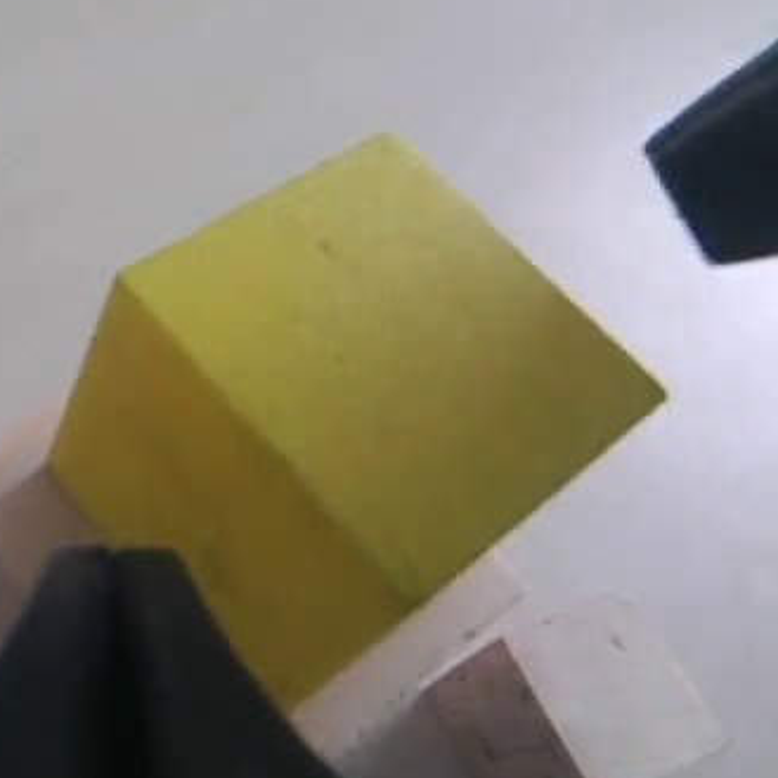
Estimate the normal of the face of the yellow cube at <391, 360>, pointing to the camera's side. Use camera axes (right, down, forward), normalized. x=0.38, y=-0.50, z=-0.78
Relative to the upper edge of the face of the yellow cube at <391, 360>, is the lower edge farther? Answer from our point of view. no
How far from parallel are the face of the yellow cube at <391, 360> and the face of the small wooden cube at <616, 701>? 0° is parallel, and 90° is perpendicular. 3°
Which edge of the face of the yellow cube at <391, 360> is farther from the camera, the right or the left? the right edge
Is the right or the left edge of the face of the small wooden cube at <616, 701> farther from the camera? the right edge
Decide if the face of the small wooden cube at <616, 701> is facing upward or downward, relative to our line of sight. up
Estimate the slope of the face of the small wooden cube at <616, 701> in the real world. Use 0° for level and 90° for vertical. 2°
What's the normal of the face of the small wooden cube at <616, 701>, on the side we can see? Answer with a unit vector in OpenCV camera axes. x=0.39, y=-0.54, z=-0.75
